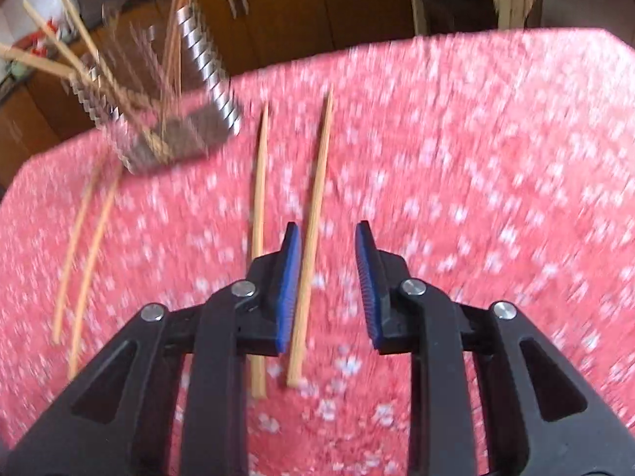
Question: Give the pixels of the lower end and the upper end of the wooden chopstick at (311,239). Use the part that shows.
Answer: (292,387) and (332,88)

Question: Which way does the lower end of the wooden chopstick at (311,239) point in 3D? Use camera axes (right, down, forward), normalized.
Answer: (-0.10, 0.87, -0.49)

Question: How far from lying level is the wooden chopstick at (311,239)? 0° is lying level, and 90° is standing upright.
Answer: 0 degrees.

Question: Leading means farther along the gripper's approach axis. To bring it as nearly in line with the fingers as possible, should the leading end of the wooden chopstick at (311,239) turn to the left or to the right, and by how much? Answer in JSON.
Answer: {"turn": "left", "degrees": 5}

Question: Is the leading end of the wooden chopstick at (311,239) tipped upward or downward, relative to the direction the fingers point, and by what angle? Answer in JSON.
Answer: {"direction": "up", "degrees": 30}

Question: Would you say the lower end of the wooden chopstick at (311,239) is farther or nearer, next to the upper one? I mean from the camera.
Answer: Nearer.

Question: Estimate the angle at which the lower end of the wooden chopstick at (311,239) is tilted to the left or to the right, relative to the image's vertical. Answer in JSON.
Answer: {"direction": "left", "degrees": 7}

